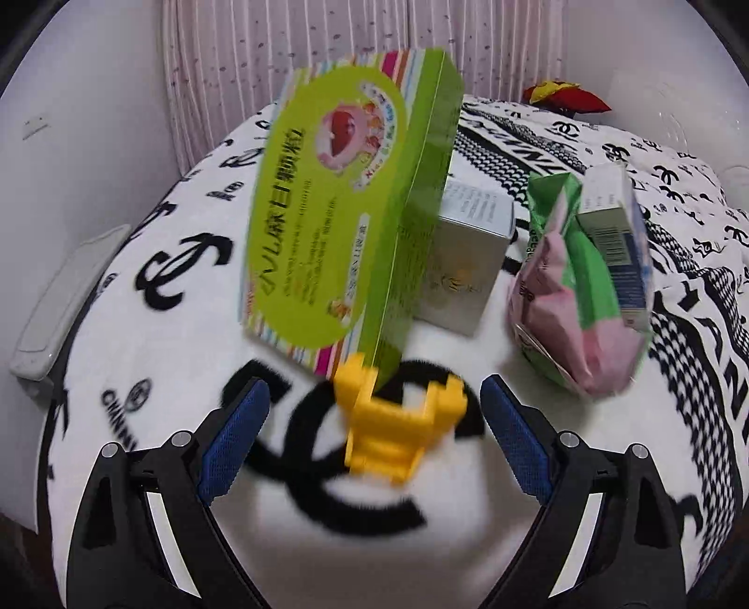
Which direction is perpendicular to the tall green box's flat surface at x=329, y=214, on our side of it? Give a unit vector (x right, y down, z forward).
(-0.48, 0.15, -0.86)

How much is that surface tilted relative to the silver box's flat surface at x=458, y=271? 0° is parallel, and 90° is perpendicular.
29 deg

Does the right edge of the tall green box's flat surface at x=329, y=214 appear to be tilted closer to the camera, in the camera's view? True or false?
true

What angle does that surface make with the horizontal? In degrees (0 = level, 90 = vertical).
57 deg

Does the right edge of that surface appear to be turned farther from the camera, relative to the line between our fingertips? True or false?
false

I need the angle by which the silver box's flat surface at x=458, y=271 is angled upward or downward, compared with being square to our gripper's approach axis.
down by 24 deg

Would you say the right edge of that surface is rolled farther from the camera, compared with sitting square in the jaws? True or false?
false

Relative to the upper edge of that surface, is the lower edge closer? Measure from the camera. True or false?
false

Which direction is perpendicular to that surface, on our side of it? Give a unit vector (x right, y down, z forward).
(-0.31, 0.60, -0.73)

